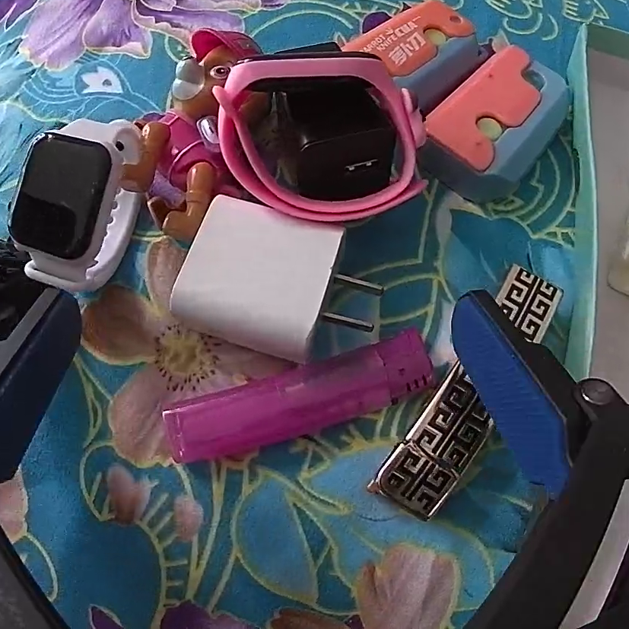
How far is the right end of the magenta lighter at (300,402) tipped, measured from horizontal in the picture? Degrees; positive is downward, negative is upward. -19
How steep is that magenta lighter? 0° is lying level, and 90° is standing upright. 2°
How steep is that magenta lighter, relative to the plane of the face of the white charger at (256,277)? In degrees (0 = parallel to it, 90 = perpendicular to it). 3°
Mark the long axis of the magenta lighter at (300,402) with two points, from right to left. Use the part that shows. (427,351) and (168,441)
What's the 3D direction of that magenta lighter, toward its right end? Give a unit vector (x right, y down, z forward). [0.93, -0.36, 0.02]
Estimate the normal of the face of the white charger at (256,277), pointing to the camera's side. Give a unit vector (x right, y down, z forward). [-0.02, -0.27, -0.96]
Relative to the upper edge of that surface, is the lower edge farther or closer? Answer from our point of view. Closer
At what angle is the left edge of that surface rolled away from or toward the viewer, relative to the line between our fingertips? 7° away
